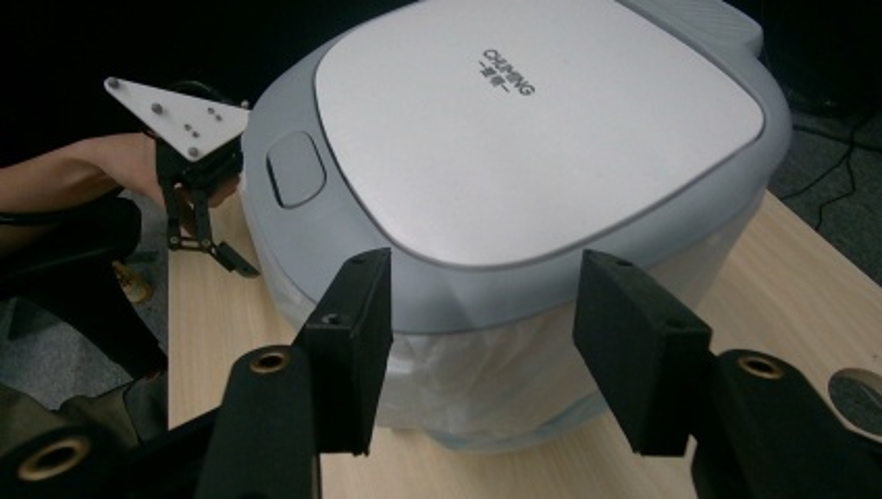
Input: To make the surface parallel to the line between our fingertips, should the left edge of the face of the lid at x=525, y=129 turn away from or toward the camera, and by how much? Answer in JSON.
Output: {"turn": "toward", "degrees": 8}
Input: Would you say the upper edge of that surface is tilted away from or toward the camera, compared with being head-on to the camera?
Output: away
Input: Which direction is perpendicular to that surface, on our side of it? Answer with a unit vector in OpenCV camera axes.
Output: (-0.13, -0.56, -0.81)
